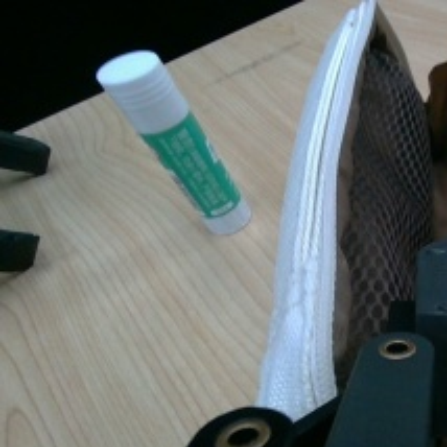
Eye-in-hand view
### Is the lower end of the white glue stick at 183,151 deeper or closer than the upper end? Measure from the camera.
Deeper

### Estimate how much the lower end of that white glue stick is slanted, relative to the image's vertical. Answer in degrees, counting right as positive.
35

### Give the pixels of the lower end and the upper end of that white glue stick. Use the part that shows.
238,231 and 118,57

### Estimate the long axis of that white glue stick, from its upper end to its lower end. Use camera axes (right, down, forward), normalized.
[0.43, 0.66, 0.62]

